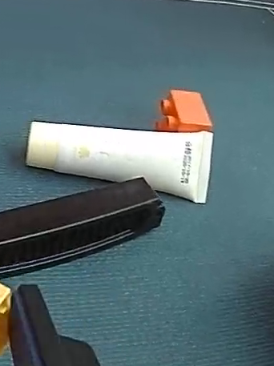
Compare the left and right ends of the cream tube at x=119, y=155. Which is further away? the right end
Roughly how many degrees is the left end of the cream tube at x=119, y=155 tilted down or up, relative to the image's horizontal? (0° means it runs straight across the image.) 8 deg up
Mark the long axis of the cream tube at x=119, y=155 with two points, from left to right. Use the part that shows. x=27, y=143 and x=210, y=168
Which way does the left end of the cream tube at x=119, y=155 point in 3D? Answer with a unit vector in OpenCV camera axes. x=-0.96, y=-0.13, z=-0.26
